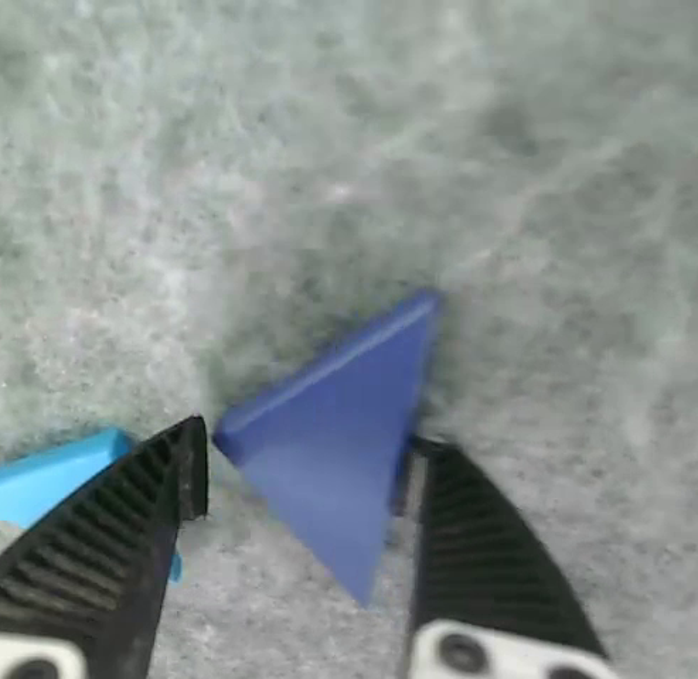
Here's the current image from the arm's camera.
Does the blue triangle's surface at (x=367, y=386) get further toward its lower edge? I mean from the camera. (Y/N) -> Y
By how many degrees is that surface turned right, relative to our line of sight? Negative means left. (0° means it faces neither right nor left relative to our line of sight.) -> 6
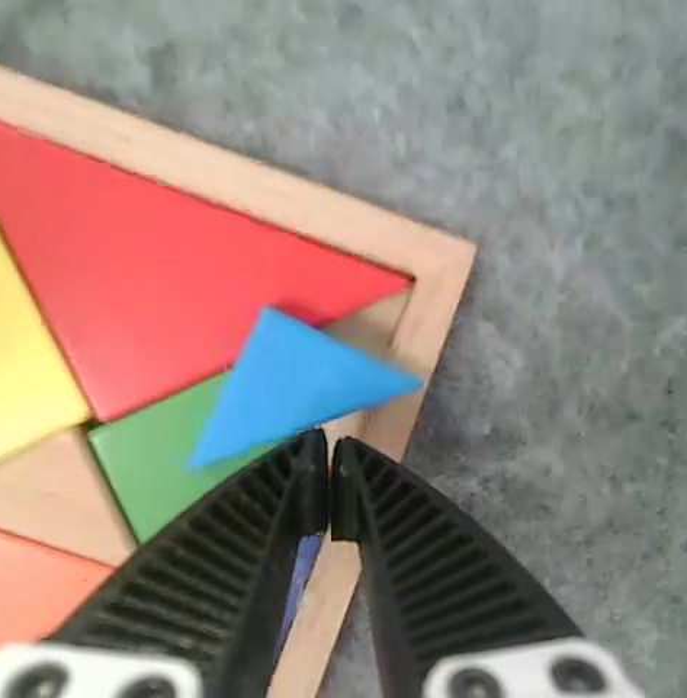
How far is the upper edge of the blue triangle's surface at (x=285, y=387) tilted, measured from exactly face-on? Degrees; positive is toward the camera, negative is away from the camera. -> 8
